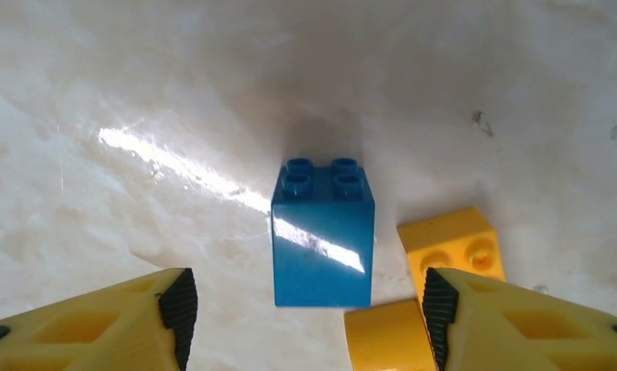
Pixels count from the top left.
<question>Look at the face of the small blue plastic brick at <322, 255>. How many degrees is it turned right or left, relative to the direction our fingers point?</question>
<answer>0 deg</answer>
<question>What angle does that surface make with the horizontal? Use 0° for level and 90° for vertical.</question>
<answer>4 deg</answer>
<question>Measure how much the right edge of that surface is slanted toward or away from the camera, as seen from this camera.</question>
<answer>2 deg away from the camera</answer>
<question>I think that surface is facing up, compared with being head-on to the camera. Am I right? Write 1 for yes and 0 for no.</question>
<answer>0</answer>
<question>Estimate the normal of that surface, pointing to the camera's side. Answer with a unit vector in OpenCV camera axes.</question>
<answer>[0.00, 0.33, -0.94]</answer>
